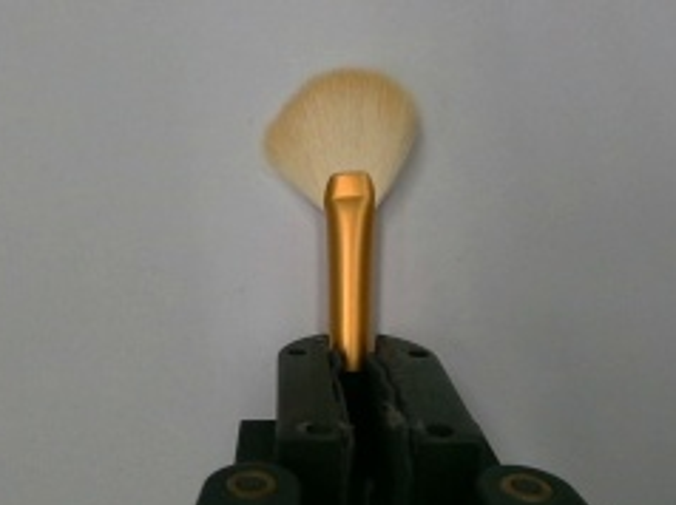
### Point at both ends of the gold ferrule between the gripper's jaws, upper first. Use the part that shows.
(x=350, y=173) and (x=350, y=370)

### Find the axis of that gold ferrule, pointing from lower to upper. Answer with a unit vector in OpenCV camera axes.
x=0.00, y=-1.00, z=0.07

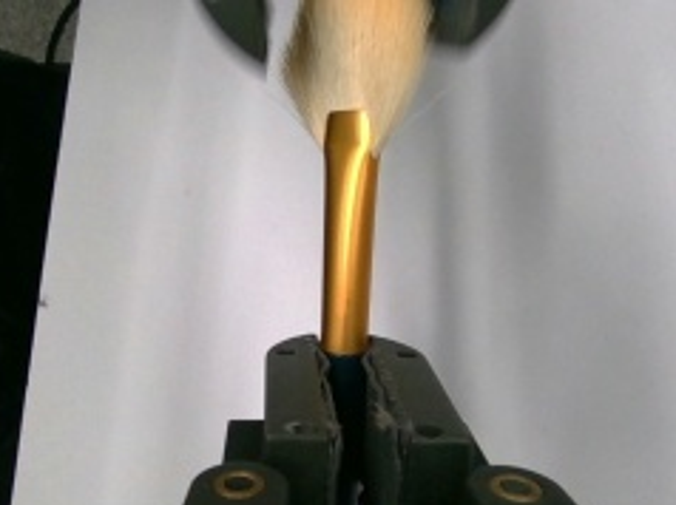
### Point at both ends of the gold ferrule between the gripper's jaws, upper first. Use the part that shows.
(x=354, y=111) and (x=344, y=353)

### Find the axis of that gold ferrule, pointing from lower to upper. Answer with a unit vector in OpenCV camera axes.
x=0.03, y=-0.98, z=-0.20

